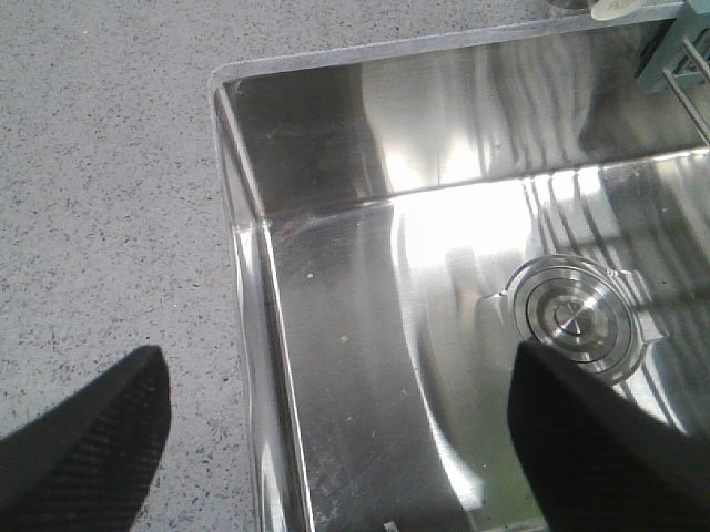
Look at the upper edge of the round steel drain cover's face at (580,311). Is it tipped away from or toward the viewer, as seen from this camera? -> away
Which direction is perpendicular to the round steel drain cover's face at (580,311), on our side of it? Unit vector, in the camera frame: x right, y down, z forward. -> [0.04, -0.43, -0.90]
